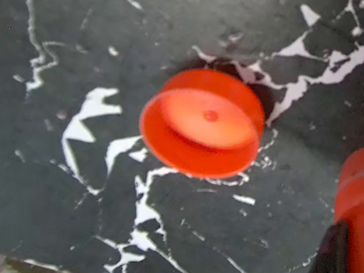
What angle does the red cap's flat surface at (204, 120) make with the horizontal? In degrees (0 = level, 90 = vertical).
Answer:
5°
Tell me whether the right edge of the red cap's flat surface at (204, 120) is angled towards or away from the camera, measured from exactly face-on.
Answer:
towards
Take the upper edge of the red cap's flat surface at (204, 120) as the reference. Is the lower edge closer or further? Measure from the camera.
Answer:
further
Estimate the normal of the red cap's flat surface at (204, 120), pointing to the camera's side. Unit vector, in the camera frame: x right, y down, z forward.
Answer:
x=-0.39, y=0.74, z=-0.55
